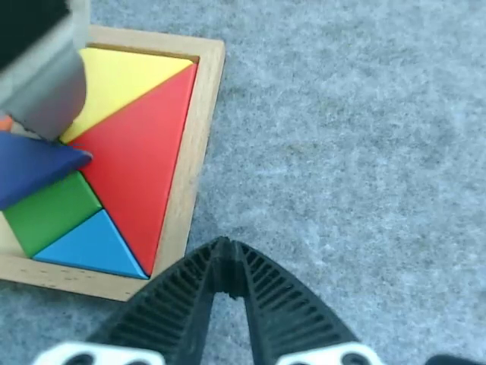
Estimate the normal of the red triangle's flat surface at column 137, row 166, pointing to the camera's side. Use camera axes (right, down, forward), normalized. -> (-0.03, -0.24, -0.97)
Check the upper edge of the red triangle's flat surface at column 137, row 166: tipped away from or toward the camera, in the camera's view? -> away from the camera
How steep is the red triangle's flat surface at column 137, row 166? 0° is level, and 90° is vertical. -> 1°
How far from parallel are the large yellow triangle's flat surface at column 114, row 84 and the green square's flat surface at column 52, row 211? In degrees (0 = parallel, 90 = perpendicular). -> 2°
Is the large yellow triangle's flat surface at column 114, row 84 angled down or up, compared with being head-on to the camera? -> up
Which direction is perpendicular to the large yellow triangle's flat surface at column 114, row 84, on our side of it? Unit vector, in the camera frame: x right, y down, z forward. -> (-0.04, -0.27, -0.96)
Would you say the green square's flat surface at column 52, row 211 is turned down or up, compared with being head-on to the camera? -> up
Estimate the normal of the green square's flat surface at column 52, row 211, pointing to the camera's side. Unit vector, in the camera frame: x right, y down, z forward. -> (-0.05, -0.24, -0.97)
